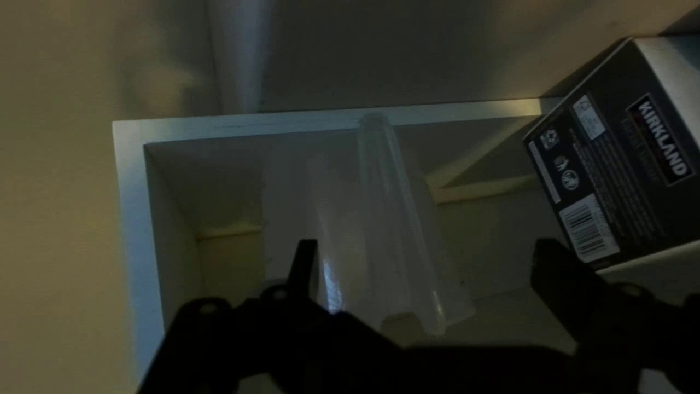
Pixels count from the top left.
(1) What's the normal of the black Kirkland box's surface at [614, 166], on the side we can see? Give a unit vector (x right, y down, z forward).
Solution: x=-0.95, y=0.15, z=-0.25
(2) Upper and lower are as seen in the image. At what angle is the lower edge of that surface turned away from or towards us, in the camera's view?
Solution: Away by 9 degrees
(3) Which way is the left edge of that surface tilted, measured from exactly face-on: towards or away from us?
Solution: Away
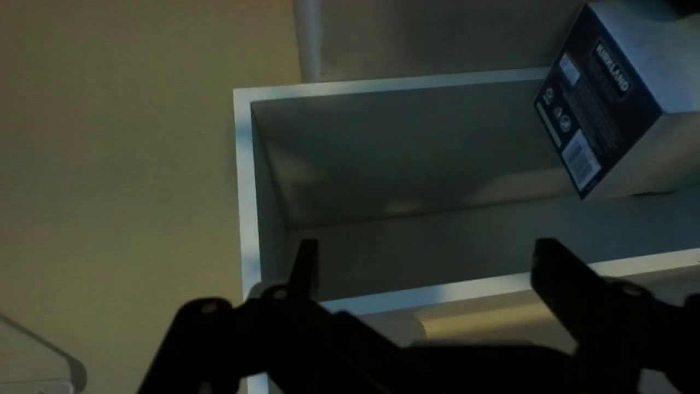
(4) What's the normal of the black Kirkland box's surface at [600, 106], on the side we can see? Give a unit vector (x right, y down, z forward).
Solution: x=-0.99, y=0.14, z=-0.06
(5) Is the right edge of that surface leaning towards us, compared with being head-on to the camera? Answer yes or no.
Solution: Yes
